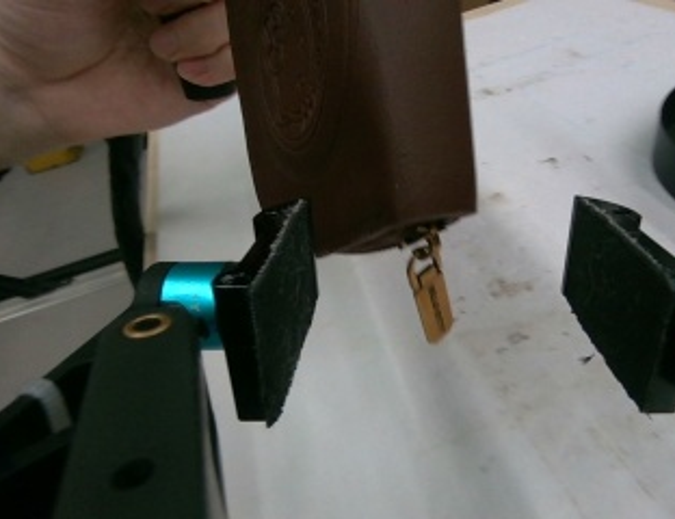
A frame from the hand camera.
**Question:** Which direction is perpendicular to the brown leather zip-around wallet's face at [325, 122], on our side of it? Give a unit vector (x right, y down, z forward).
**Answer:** [-0.83, 0.21, -0.52]

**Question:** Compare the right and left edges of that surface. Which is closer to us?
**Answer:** Right.

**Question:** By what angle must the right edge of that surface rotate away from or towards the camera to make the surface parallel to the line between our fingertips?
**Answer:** Turn it 49° away from the camera.

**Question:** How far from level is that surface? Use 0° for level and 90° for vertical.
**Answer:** 67°.

